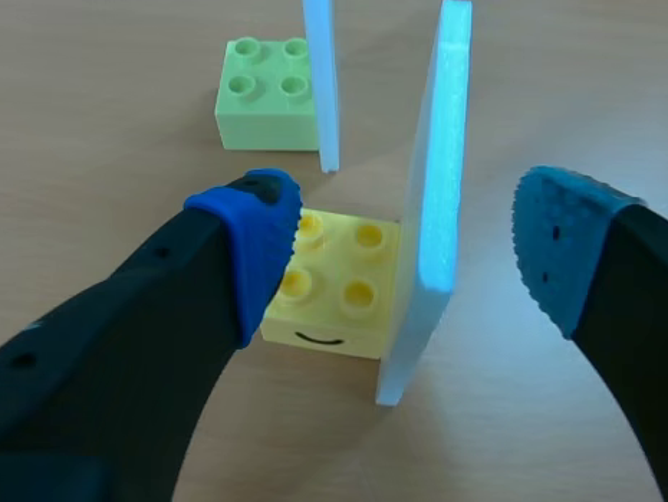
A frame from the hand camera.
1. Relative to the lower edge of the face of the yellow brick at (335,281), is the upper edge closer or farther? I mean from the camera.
farther
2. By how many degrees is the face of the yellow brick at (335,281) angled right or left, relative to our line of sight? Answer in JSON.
{"direction": "left", "degrees": 2}
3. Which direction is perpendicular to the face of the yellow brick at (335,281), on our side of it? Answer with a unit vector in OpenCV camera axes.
[-0.03, -0.37, -0.93]
